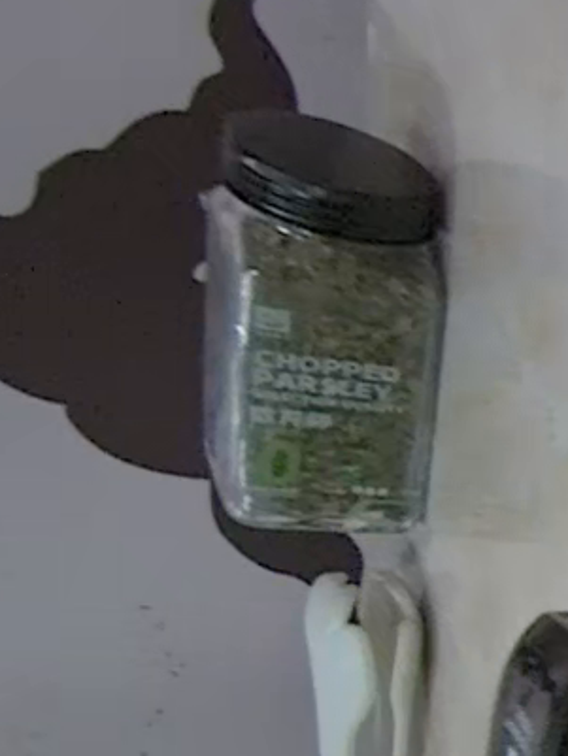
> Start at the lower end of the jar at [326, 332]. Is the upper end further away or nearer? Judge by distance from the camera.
Nearer
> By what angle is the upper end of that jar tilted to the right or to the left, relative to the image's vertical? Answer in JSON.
{"direction": "none", "degrees": 0}
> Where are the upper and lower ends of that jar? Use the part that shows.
[325, 119] and [326, 535]
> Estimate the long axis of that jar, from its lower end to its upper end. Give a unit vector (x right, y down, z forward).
(0.06, -0.90, -0.43)
